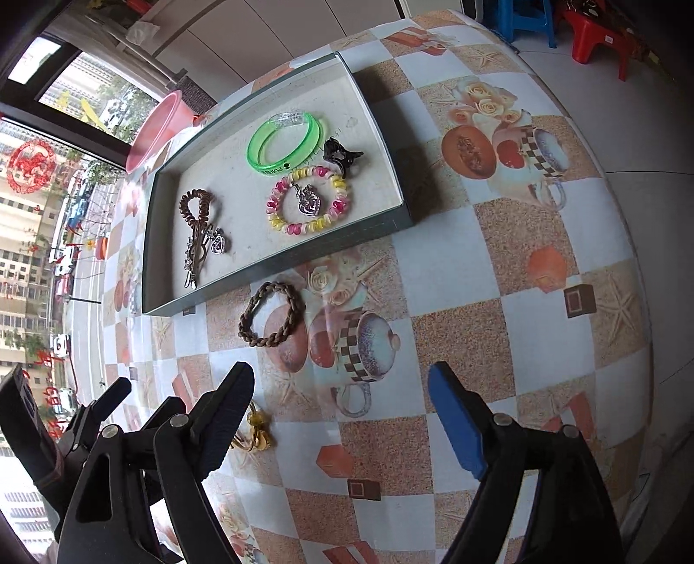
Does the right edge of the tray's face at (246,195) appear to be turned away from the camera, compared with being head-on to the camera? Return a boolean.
False
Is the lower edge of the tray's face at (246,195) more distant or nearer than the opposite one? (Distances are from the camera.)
Nearer.
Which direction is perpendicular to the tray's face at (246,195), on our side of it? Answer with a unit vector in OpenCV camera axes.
x=-0.35, y=-0.17, z=-0.92
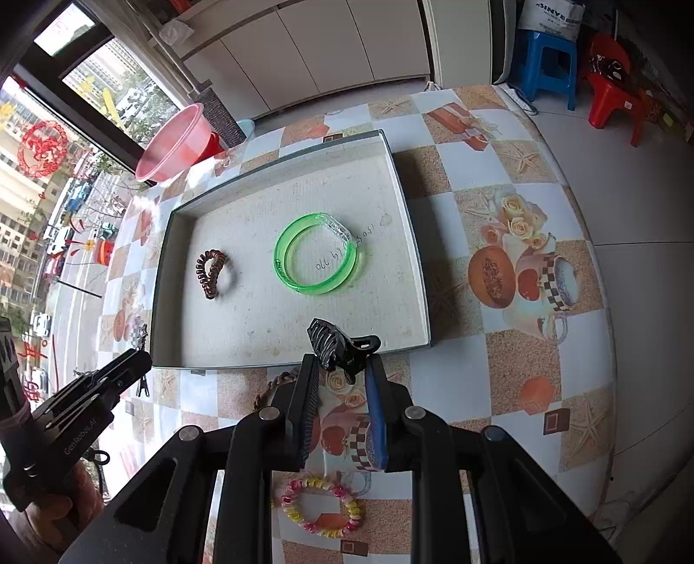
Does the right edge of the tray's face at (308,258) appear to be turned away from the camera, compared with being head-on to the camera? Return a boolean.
False
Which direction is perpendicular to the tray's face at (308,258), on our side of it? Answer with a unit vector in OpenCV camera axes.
x=-0.27, y=-0.31, z=-0.91
